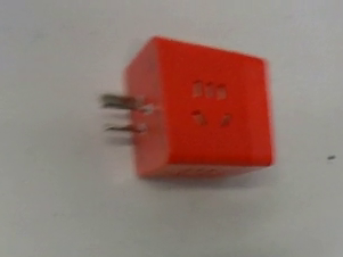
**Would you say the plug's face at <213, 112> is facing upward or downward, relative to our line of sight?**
up

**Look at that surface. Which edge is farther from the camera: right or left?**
right

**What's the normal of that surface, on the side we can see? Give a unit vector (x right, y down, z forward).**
(0.31, -0.22, -0.93)

